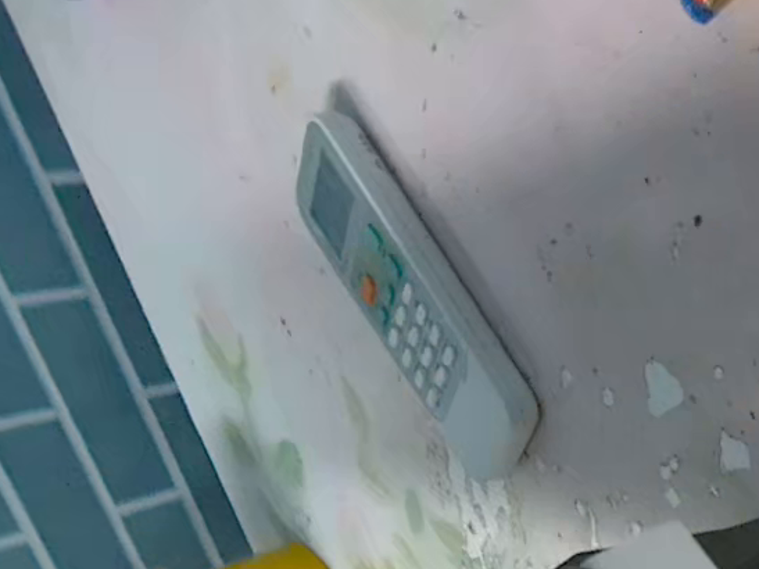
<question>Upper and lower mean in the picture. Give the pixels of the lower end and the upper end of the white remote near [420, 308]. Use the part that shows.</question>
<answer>[517, 468] and [304, 119]</answer>
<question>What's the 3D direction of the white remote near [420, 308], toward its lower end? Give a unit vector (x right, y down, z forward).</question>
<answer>(0.42, 0.80, -0.43)</answer>
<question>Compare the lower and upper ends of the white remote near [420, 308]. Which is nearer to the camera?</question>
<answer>lower</answer>
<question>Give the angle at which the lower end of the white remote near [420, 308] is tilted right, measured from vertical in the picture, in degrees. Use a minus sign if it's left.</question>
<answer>31</answer>
